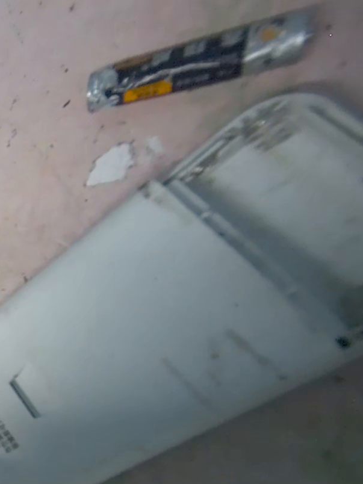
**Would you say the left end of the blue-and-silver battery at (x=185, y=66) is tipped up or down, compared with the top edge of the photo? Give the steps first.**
Ends: left (x=86, y=92); right (x=314, y=31)
Result: Down

